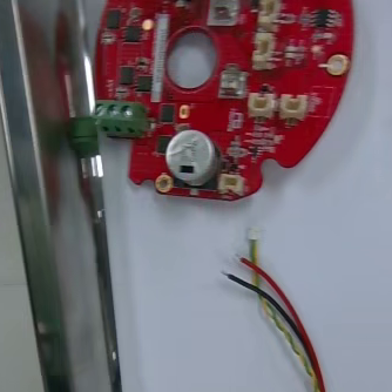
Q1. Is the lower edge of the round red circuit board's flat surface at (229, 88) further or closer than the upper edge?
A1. Closer.

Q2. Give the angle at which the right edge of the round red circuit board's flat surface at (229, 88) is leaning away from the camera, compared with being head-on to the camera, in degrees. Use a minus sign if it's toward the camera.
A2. -8

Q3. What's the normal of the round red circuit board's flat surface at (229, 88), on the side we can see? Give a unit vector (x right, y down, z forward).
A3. (-0.19, -0.11, -0.98)

